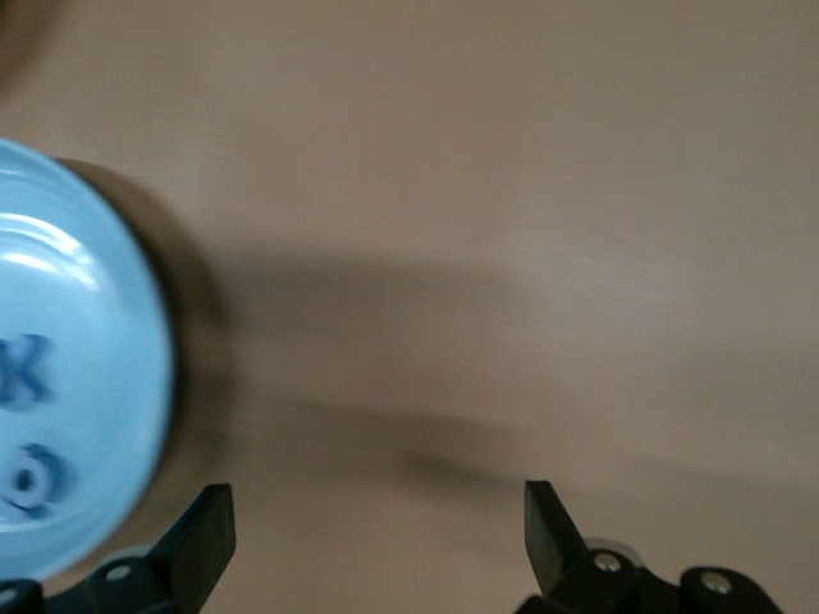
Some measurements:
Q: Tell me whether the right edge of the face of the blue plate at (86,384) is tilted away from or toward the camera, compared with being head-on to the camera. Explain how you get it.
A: Normal (right, down, forward): x=-0.11, y=0.00, z=-0.99
Result: Toward
